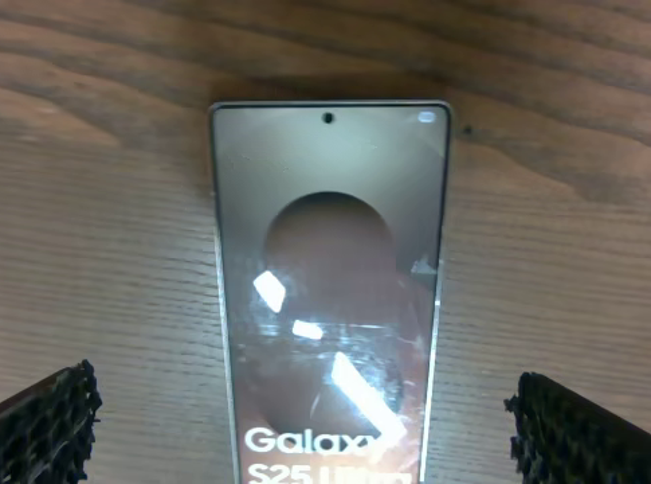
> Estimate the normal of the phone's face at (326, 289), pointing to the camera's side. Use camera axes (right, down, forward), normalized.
x=-0.01, y=0.30, z=-0.95
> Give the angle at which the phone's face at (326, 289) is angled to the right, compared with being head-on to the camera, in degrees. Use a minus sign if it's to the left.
0
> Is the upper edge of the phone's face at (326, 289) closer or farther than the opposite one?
closer
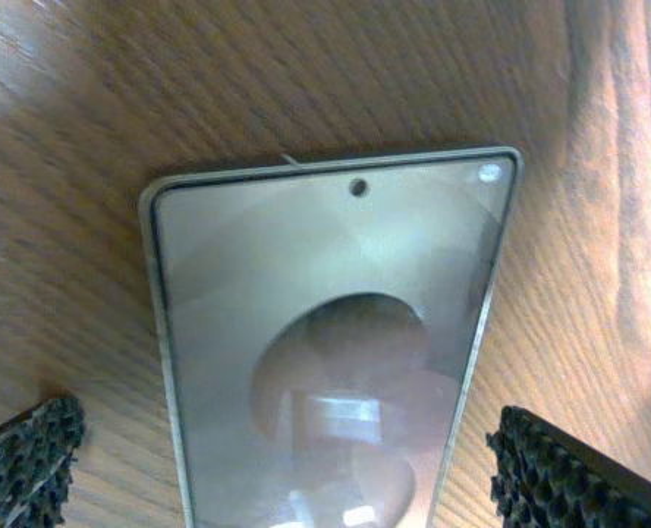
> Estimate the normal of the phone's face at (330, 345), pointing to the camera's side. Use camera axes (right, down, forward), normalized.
x=0.39, y=0.44, z=-0.81
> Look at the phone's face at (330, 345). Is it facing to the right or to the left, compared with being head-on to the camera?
right
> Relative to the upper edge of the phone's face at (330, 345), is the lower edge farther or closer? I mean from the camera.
farther
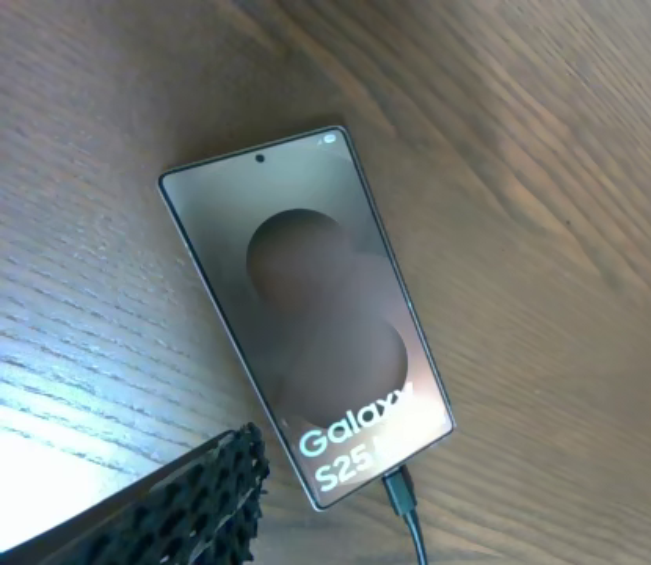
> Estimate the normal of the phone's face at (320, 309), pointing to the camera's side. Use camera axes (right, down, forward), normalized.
x=0.24, y=0.06, z=-0.97
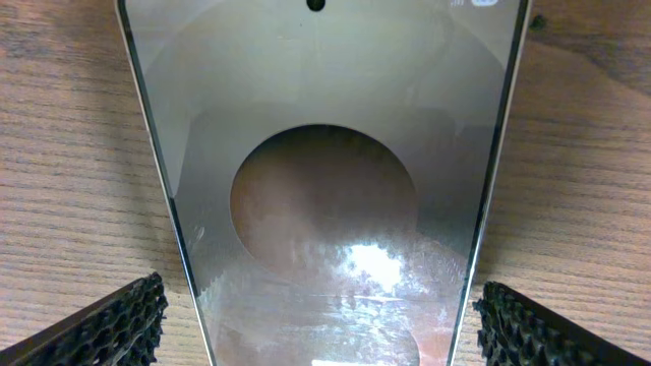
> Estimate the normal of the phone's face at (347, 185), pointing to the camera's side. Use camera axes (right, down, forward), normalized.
x=-0.03, y=0.43, z=-0.90
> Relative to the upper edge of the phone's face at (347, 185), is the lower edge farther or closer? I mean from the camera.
farther
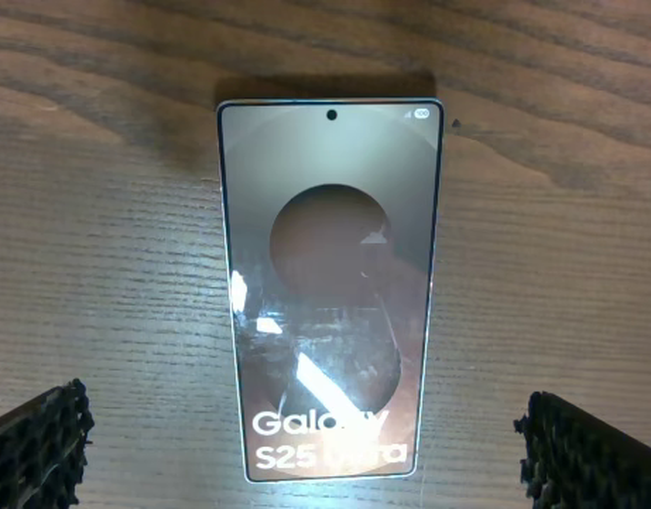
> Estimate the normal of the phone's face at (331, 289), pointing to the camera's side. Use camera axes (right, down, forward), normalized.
x=0.09, y=0.34, z=-0.94
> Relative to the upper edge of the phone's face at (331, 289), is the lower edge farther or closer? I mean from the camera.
farther
